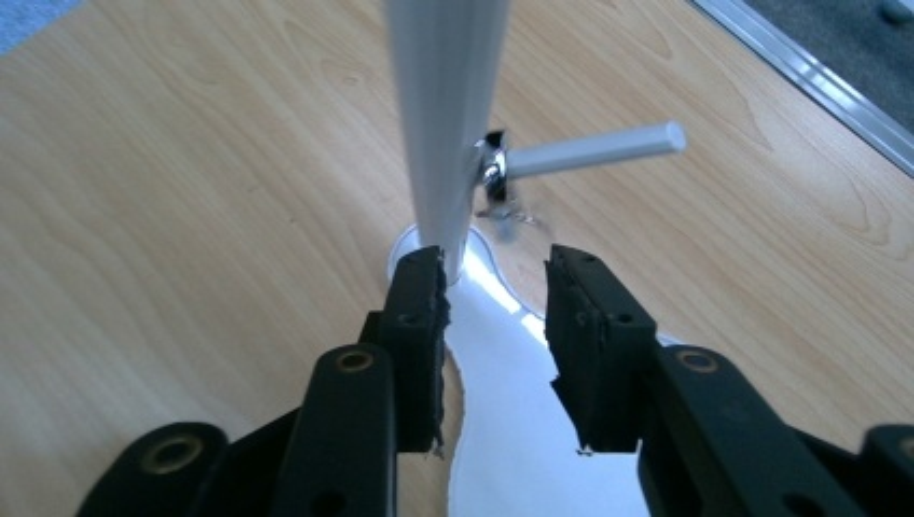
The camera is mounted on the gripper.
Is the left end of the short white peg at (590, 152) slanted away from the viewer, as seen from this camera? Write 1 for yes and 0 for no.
1

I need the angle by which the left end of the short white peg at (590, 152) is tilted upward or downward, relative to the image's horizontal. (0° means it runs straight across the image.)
downward by 10 deg

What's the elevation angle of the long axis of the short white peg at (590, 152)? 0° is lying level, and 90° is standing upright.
30 deg

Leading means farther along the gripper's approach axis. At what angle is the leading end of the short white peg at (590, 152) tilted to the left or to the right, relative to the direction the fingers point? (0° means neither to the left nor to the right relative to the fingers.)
to the left by 62 deg

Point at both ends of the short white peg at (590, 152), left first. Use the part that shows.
(504, 166) and (686, 136)

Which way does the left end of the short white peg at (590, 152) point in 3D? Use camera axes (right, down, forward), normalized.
x=-0.87, y=0.06, z=0.49

